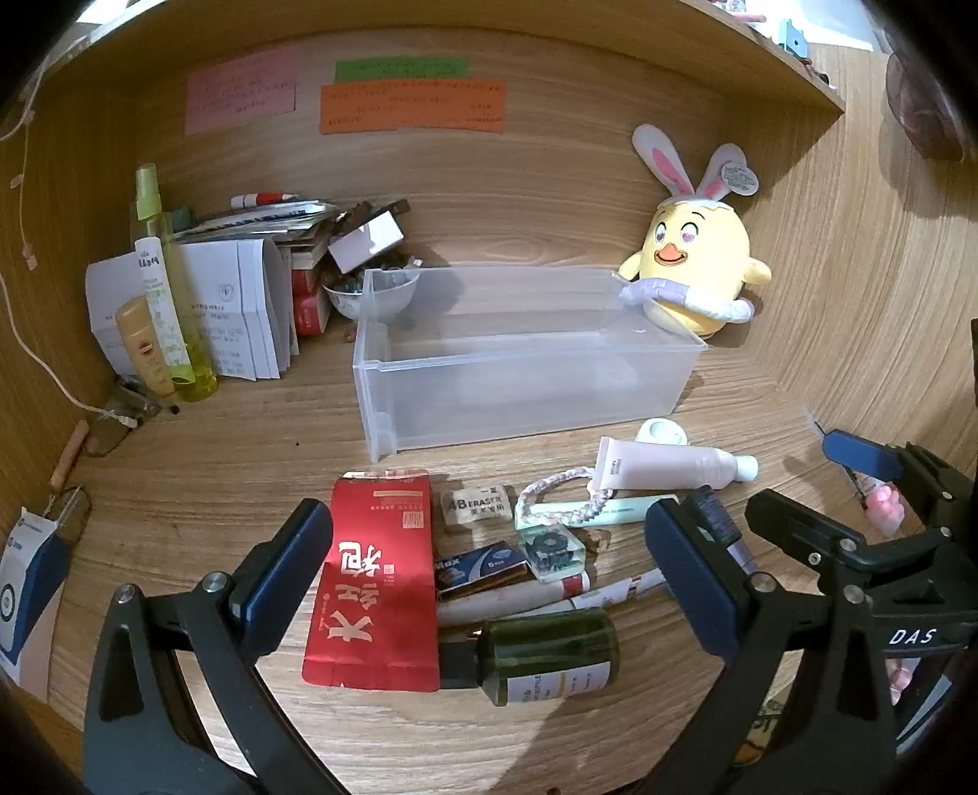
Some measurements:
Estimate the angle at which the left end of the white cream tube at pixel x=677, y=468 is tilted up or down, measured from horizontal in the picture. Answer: 3 deg up
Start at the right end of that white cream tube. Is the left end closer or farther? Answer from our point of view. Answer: closer
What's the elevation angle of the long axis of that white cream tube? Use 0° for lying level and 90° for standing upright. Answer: 7 deg
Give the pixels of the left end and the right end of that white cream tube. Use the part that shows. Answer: x=595, y=463 and x=757, y=470
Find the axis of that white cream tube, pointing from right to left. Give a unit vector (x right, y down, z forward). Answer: x=-0.98, y=-0.12, z=-0.14
